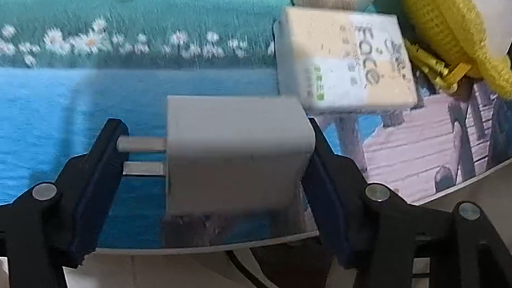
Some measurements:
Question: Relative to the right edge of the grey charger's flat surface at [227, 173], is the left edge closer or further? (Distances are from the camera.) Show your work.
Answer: Normal (right, down, forward): (0.19, 0.71, -0.68)
Result: closer

